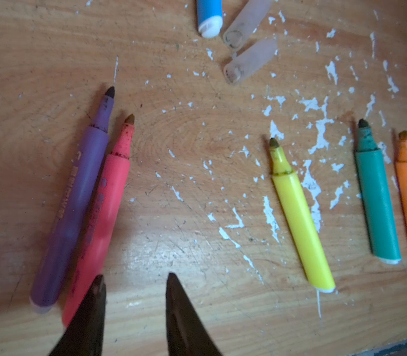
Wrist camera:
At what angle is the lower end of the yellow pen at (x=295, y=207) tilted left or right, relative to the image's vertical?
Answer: 18° right
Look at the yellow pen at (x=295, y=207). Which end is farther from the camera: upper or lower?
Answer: The lower end
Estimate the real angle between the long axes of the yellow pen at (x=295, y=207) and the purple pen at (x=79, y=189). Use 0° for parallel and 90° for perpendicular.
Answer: 44°
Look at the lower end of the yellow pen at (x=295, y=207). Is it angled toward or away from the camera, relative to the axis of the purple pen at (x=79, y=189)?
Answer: Away from the camera
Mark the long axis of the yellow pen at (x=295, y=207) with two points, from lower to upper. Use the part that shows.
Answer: (x=324, y=292) and (x=272, y=137)
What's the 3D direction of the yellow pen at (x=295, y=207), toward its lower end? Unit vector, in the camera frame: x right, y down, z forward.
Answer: (0.34, 0.90, 0.27)
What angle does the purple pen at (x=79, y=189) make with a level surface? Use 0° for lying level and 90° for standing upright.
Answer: 1°
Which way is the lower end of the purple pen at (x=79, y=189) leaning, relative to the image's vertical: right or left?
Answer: Left
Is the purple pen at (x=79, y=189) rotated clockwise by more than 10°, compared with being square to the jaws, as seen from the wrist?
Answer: Yes
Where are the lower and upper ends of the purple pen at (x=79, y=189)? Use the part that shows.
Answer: (x=38, y=312) and (x=112, y=86)
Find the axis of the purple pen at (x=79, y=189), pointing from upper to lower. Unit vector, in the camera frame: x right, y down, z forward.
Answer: (-0.28, 0.95, -0.15)
